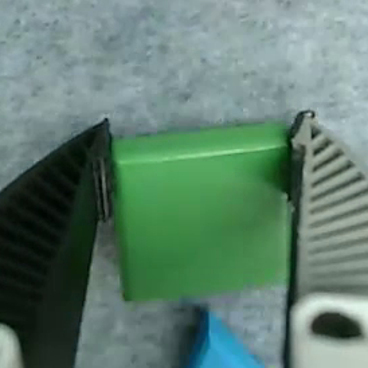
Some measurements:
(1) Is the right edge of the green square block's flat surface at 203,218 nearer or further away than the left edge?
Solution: Further away
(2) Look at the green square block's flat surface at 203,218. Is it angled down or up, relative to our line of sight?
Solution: Down
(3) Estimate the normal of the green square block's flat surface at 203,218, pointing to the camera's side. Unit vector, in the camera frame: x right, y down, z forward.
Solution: x=0.12, y=0.63, z=-0.77
